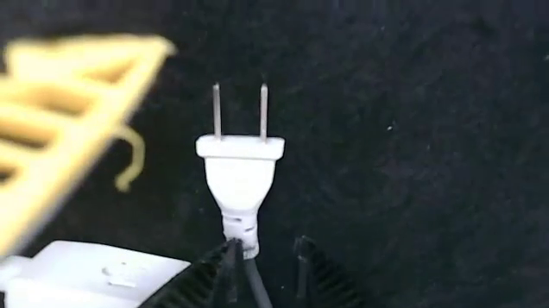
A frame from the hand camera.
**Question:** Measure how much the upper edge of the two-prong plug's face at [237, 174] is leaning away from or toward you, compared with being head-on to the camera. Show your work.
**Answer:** Normal (right, down, forward): (-0.10, 0.27, -0.96)
Result: Toward by 19 degrees

